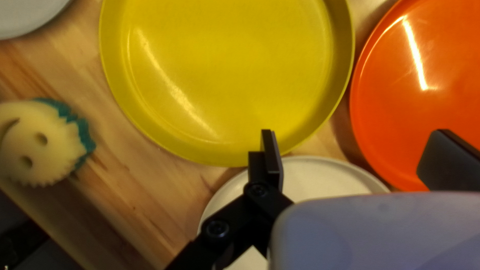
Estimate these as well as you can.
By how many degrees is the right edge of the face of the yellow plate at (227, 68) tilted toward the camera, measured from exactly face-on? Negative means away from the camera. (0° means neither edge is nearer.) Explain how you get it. Normal (right, down, forward): [-0.03, 0.24, -0.97]
Result: 4
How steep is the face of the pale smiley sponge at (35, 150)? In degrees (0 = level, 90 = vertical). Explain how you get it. Normal (right, down, forward): [-0.03, 0.25, -0.97]
Up: [-0.03, 0.26, -0.97]
Result: 1 degree.
